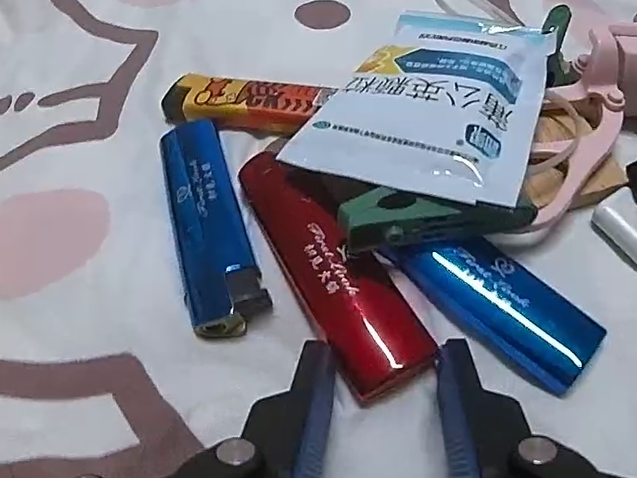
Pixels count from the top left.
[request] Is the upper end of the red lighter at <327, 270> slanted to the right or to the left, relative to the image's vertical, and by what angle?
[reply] left by 34°
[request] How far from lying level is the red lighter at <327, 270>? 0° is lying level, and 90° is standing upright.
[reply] 3°
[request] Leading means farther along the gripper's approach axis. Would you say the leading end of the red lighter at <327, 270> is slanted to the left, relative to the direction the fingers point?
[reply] yes
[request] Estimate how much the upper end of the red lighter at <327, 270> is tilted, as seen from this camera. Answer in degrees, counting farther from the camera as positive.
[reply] 31
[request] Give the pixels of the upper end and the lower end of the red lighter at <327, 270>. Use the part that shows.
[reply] <253, 156> and <403, 381>
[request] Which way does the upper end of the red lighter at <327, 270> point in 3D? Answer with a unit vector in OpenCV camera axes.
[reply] (-0.47, -0.70, 0.54)
